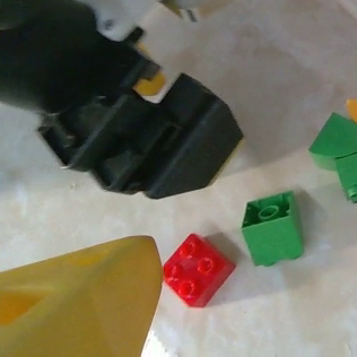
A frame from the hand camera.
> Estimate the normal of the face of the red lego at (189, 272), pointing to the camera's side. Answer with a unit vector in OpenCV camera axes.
x=-0.39, y=-0.22, z=-0.89
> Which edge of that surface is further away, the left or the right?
Left
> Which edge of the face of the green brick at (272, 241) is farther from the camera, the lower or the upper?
Lower
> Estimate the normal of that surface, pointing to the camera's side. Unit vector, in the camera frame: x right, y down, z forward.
x=-0.23, y=0.44, z=-0.87
